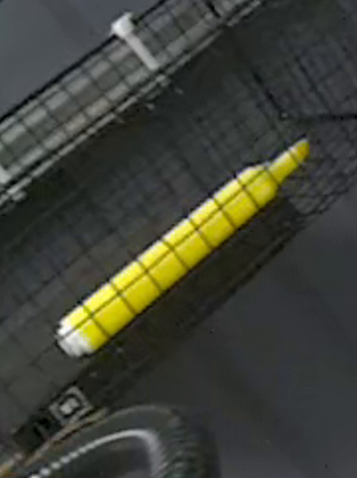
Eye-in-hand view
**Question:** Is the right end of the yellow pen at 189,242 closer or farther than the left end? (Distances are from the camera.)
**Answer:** farther

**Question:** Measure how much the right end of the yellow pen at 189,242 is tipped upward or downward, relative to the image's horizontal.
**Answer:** up by 39 degrees

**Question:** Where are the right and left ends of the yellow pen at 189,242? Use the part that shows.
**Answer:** 309,143 and 62,347

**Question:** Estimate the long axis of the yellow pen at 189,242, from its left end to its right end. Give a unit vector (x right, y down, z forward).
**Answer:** (0.74, -0.60, 0.30)

